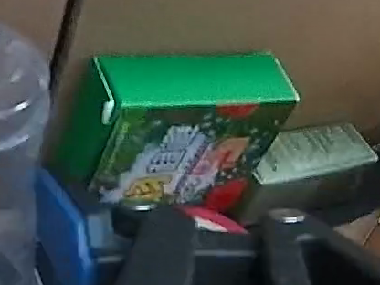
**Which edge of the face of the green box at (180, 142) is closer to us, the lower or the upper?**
upper

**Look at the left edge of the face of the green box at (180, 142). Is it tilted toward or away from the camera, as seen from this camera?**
toward

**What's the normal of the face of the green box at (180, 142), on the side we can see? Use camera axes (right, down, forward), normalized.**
(0.41, 0.72, -0.56)

